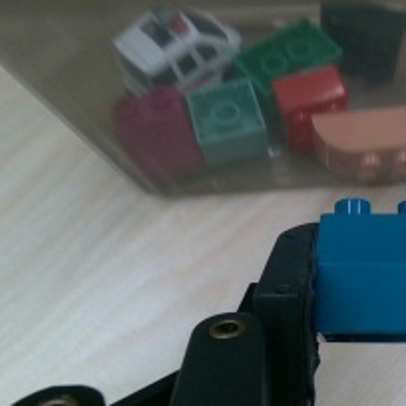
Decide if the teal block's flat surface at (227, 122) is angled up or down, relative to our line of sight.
Down
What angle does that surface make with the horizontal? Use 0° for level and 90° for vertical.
85 deg
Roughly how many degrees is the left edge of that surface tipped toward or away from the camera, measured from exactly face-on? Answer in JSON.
{"direction": "away", "degrees": 3}
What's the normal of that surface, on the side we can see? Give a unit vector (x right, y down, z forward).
(-0.03, 0.91, -0.40)
